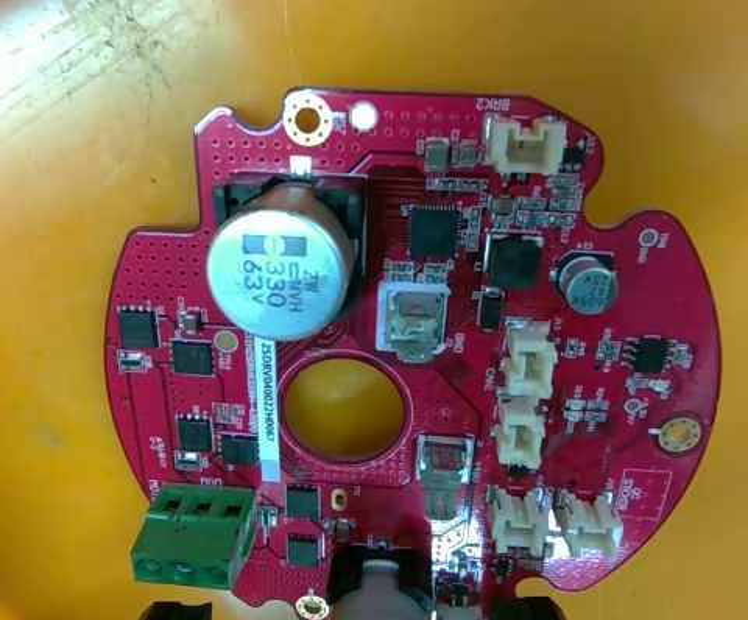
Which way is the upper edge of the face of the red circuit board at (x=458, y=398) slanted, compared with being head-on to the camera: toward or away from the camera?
Toward.
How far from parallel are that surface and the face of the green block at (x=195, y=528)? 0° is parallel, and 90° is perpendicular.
82°.
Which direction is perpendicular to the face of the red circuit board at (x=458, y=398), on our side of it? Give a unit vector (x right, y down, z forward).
[-0.07, 0.37, -0.93]
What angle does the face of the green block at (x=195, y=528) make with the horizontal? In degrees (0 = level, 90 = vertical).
83°.
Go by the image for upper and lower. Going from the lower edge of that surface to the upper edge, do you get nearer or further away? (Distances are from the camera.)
Further away.
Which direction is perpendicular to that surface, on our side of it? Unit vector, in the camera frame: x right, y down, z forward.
[0.05, -0.87, -0.50]
